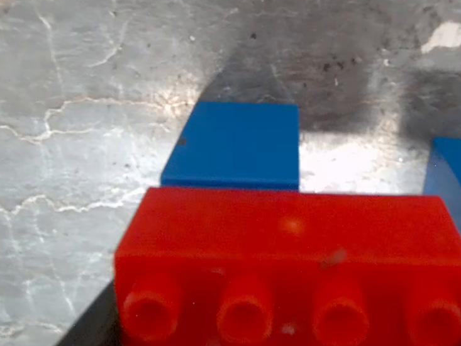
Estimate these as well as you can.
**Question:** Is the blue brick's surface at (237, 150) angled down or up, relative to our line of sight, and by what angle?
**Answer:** 56 degrees up

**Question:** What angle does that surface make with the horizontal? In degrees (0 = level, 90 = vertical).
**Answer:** 86 degrees

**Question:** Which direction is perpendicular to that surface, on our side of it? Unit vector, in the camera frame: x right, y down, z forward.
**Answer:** [-0.04, -0.80, -0.60]

